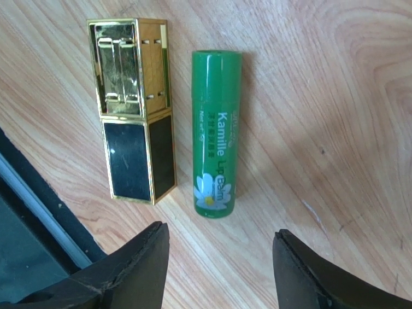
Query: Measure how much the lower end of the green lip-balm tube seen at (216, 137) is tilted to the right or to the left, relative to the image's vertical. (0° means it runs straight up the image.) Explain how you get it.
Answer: Ends: lower (215, 217); upper (216, 50)
Result: 0°
